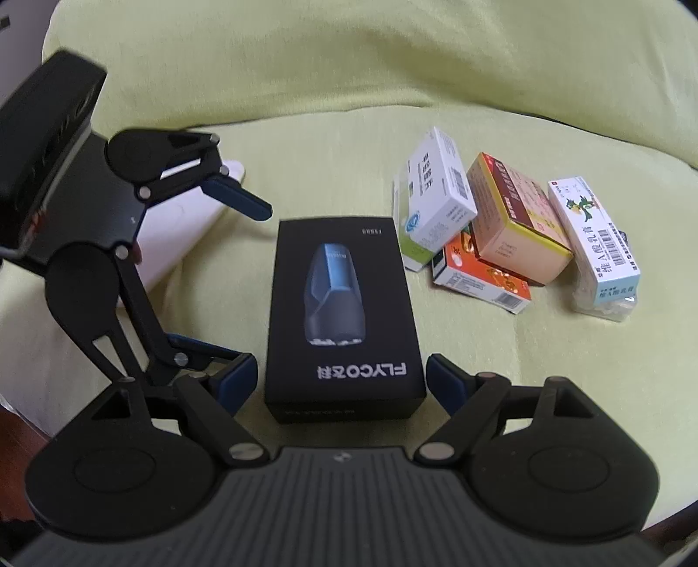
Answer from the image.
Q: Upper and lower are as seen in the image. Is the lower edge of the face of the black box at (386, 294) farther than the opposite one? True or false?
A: False
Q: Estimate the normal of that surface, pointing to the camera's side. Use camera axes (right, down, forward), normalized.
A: x=0.03, y=-0.59, z=-0.81
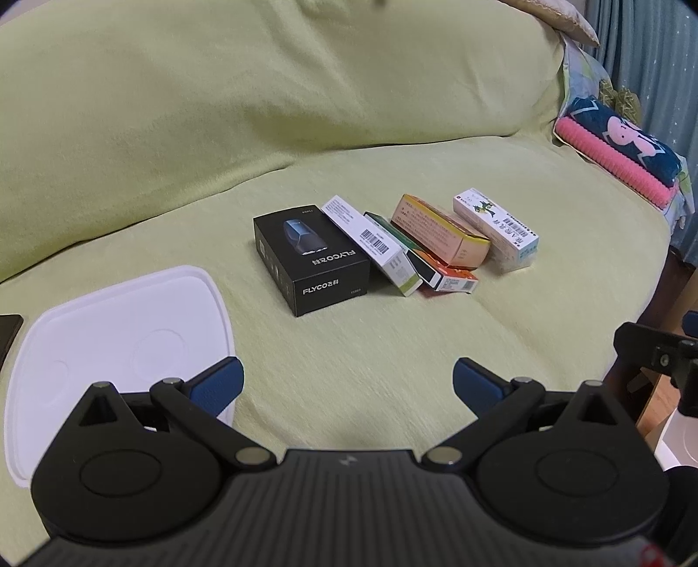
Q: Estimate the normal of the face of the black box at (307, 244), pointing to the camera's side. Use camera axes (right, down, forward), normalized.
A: x=0.04, y=-0.75, z=-0.67
